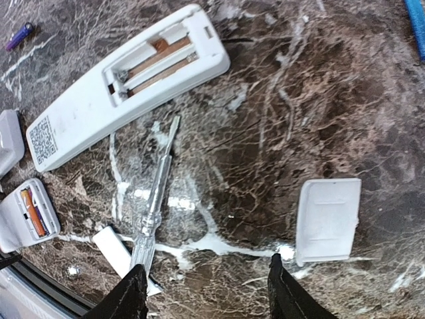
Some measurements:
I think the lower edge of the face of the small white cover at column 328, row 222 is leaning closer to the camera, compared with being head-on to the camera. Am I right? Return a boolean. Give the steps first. Normal (right, down, forward): x=-0.19, y=0.19, z=-0.96
Result: False
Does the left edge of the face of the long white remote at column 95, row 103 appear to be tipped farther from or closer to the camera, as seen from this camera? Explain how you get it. Normal (right, down, forward): x=-0.21, y=0.16, z=-0.96
Result: Farther from the camera
